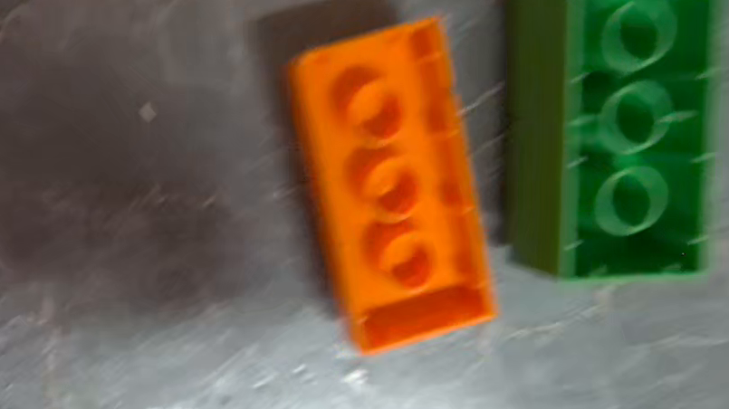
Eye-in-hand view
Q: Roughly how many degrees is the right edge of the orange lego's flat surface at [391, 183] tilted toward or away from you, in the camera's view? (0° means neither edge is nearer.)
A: 27° away.
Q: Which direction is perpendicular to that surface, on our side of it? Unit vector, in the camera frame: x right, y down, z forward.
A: [0.41, 0.12, -0.90]
